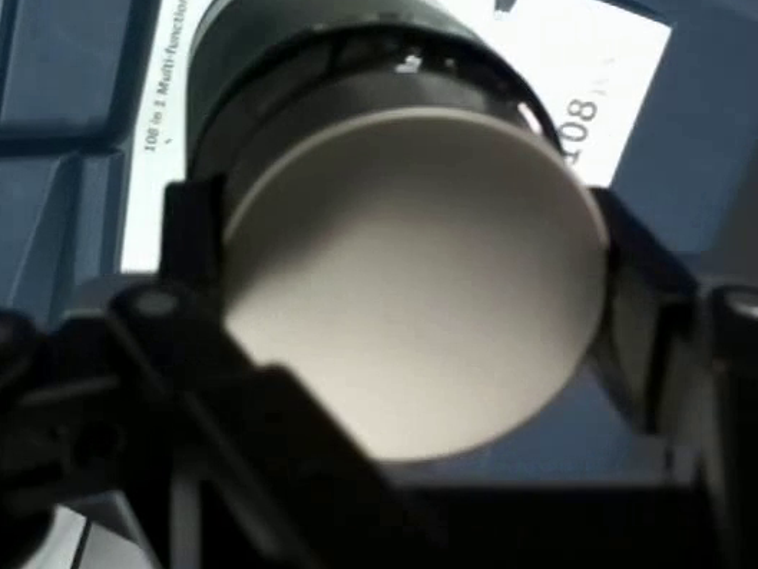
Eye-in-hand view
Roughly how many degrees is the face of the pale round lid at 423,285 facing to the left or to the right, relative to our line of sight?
11° to the right
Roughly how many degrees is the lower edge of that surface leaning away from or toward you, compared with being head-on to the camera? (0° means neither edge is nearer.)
21° away from me
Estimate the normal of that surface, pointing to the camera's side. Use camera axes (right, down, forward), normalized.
x=0.14, y=0.35, z=-0.93
